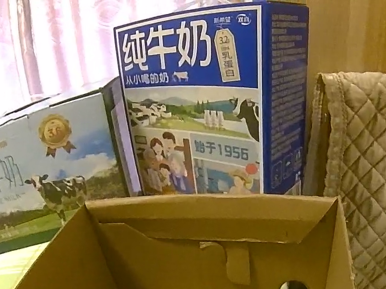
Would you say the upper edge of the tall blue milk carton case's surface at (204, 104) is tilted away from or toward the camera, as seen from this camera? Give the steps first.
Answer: Normal (right, down, forward): [-0.64, 0.33, -0.70]
Result: Toward the camera.
